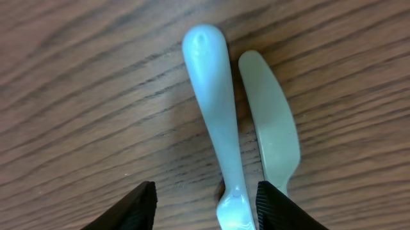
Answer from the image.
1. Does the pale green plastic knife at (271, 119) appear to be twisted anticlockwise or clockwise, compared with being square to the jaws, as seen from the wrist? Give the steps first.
Ends: upper (252, 49); lower (291, 194)
Axis, lower to upper (right, down, forward): [-0.34, -0.89, -0.29]
Fingers: [0.00, -0.42, 0.91]
Result: anticlockwise
